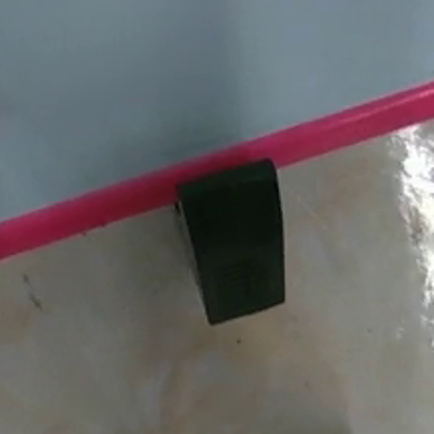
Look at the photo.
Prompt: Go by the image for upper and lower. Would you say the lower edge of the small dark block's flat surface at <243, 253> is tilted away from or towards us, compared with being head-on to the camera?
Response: Away

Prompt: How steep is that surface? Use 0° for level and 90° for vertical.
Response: 32°

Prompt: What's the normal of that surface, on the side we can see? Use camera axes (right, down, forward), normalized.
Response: [0.20, 0.64, -0.74]

